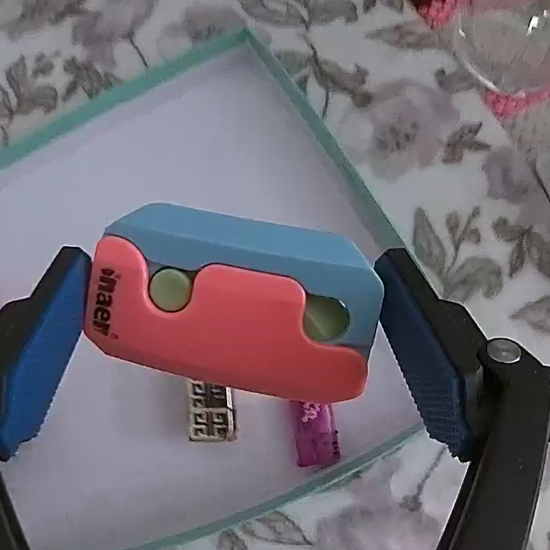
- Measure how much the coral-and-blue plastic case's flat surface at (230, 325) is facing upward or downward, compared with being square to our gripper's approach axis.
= 30° upward
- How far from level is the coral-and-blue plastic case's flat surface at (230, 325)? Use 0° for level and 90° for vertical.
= 15°
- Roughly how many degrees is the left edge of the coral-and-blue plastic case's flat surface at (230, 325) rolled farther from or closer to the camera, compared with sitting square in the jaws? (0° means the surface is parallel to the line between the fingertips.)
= 7° farther from the camera
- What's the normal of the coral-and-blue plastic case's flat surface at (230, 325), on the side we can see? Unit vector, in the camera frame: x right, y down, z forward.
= [-0.03, 0.05, -1.00]
